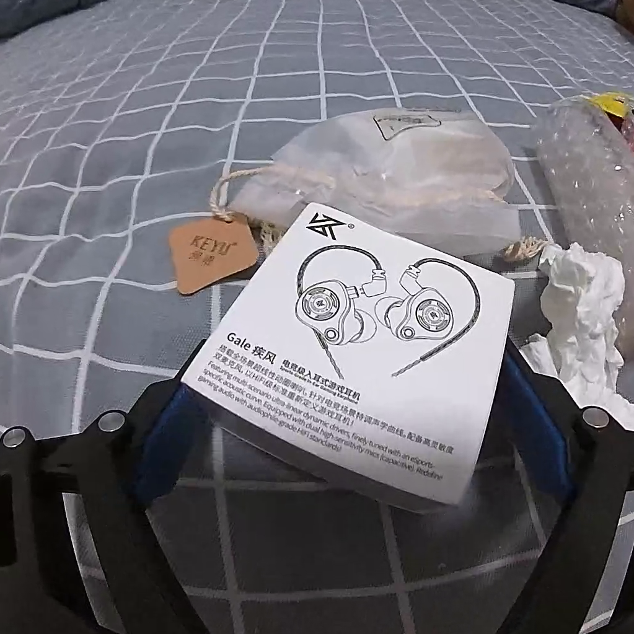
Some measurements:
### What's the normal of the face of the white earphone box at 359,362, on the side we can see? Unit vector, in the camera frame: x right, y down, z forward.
[-0.01, -0.44, -0.90]

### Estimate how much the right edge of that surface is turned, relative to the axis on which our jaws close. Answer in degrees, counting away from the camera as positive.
3

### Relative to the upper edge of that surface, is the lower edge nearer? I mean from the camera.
Yes.

